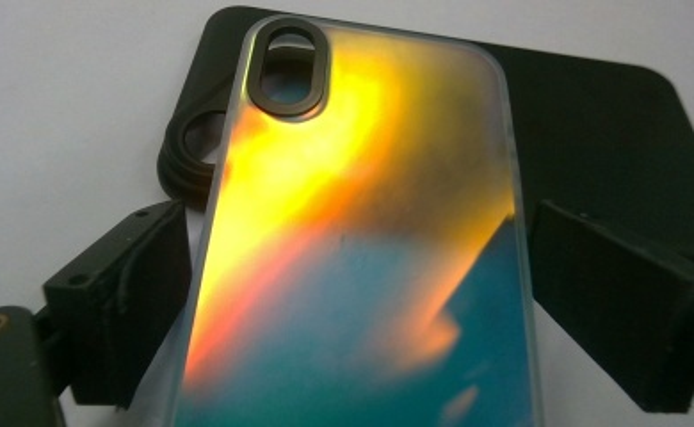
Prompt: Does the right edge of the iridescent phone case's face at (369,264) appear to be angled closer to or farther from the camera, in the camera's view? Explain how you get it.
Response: Normal (right, down, forward): x=0.17, y=-0.39, z=-0.91
Result: Farther.

